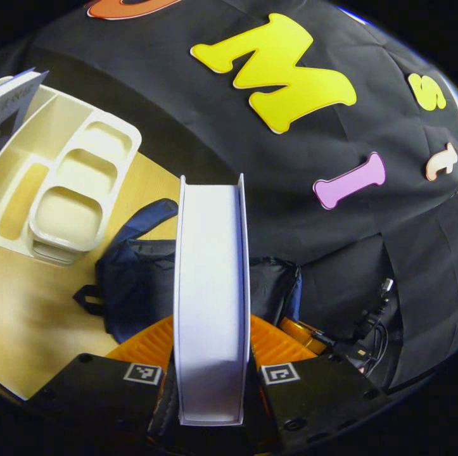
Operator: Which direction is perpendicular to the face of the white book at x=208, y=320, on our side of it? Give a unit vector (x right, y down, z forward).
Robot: (0.10, -0.42, -0.90)
